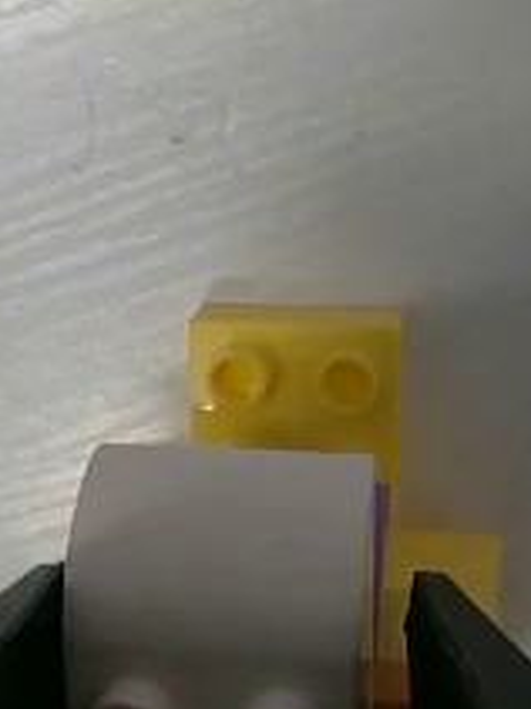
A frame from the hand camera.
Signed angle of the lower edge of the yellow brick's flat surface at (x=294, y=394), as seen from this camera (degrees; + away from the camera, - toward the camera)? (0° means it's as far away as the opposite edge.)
14
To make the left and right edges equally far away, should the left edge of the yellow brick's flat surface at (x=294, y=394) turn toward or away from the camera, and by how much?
Turn it 1 degree toward the camera.
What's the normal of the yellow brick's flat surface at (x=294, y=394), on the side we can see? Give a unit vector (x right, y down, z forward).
x=-0.04, y=0.21, z=-0.98
